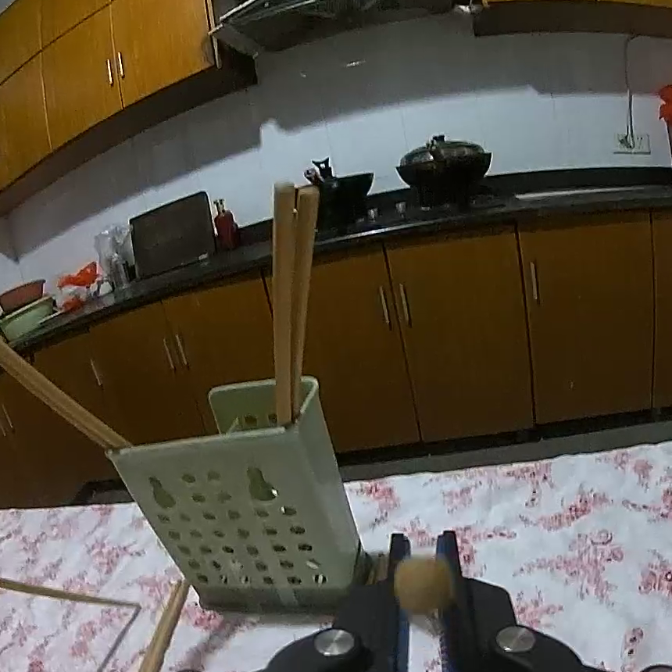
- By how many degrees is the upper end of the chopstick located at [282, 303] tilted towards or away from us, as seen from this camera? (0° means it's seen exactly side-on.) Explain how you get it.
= Ends: upper [287, 182]; lower [284, 426]
Axis, lower to upper (right, down, forward): x=0.06, y=-0.78, z=-0.62
Result: Towards us by 37 degrees.
